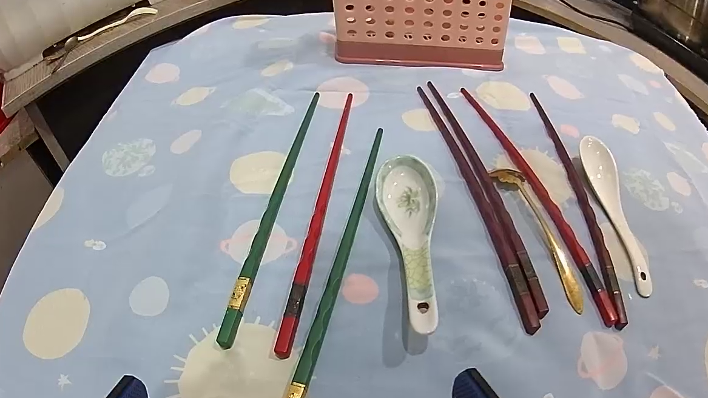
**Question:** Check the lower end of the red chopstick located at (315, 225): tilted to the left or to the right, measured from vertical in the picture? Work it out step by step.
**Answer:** Ends: lower (280, 357); upper (350, 93)
Result: To the left

